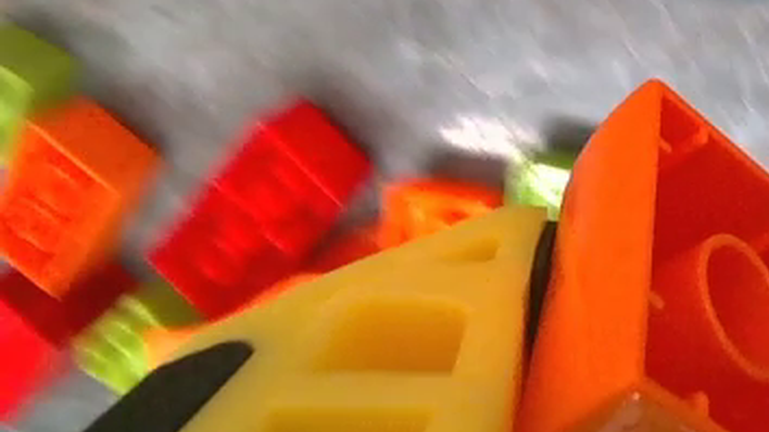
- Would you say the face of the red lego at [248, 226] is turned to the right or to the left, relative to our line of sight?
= left
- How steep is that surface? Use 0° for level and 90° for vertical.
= 2°
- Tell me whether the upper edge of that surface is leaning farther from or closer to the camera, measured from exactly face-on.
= closer
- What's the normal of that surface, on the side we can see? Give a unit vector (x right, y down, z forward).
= x=-0.48, y=0.45, z=-0.75
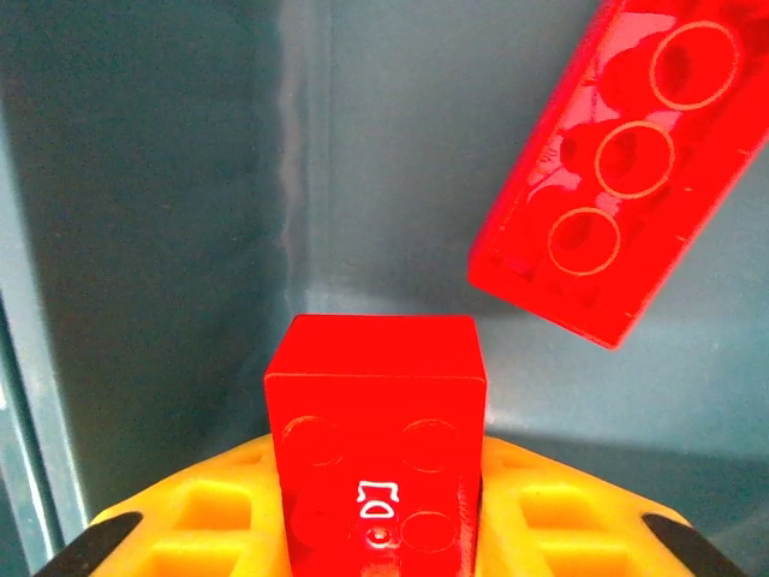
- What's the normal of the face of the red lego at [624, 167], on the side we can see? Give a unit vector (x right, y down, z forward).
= x=-0.22, y=0.34, z=-0.92
